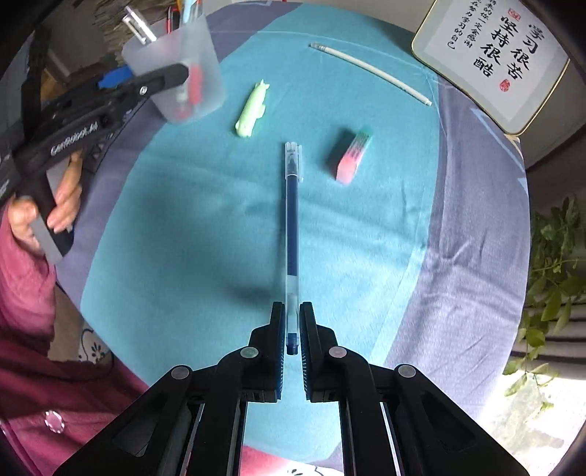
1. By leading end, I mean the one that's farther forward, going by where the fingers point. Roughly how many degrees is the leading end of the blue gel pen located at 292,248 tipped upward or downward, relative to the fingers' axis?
65 deg up
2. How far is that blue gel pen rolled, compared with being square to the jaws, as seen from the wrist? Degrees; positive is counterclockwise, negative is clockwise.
0
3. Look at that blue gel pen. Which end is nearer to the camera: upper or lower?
lower
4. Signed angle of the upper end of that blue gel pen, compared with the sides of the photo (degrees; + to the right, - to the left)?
0
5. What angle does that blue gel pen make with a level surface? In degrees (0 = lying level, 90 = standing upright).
1 deg
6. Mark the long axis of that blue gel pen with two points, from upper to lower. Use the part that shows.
292,142 and 291,355
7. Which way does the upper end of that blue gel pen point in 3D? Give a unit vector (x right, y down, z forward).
[0.00, -0.97, 0.22]
